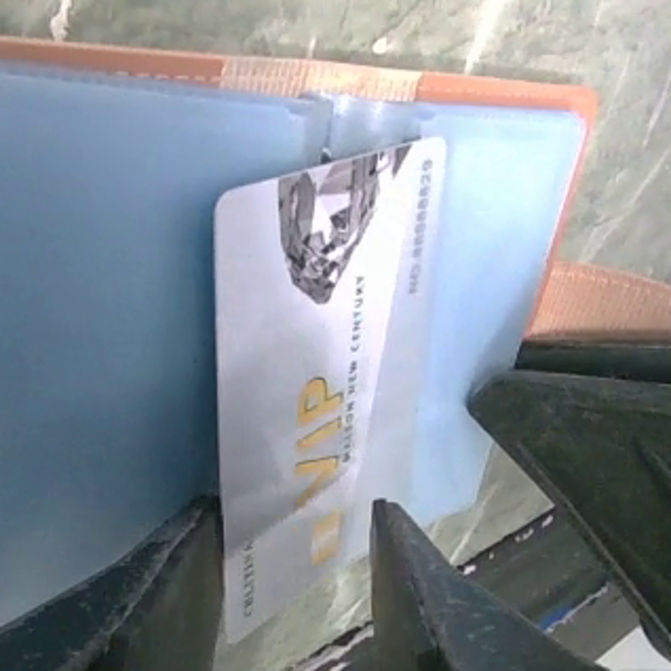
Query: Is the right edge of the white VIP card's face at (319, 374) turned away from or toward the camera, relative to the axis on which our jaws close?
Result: away from the camera
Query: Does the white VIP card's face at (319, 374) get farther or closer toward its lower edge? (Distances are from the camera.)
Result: farther
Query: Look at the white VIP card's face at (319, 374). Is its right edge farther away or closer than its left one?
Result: farther away
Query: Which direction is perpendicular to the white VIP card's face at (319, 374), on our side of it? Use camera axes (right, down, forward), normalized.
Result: x=0.70, y=0.37, z=-0.61
